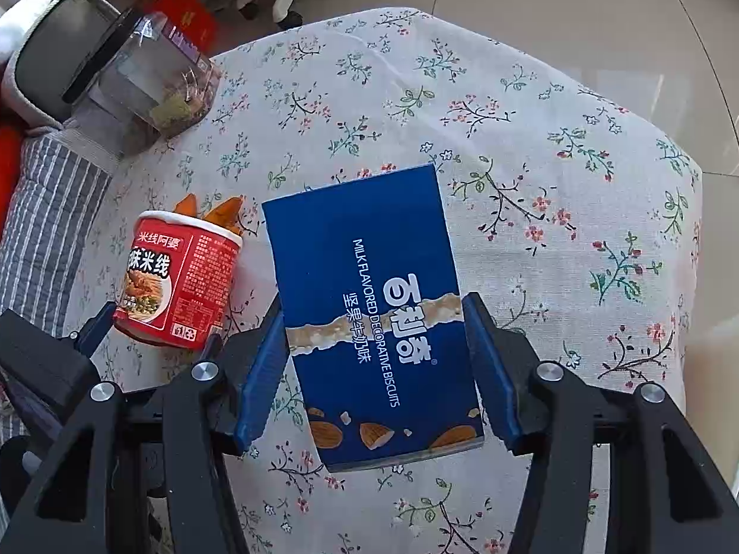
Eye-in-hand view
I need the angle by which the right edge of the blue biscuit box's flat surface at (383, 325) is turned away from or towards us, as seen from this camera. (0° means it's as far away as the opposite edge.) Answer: 2° towards us
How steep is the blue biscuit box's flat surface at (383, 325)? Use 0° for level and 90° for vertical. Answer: 26°
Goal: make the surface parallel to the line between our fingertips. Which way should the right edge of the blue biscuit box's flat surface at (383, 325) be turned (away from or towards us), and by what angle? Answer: turn it 3° away from us
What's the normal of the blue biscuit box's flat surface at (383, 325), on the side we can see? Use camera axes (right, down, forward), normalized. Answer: x=-0.07, y=0.06, z=-1.00
